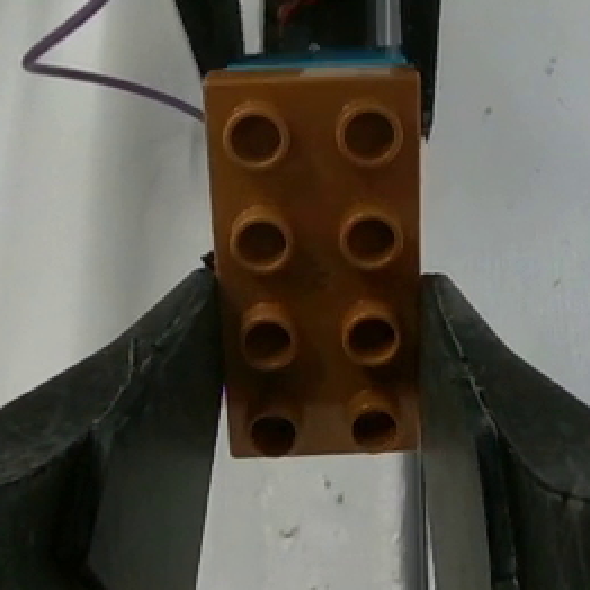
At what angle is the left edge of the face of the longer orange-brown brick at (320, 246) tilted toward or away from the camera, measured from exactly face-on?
away from the camera by 1 deg
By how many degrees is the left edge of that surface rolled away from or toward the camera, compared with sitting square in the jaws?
toward the camera by 2 deg
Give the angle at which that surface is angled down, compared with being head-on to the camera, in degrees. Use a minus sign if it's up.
20
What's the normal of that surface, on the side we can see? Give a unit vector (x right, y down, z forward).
x=-0.04, y=0.38, z=-0.92
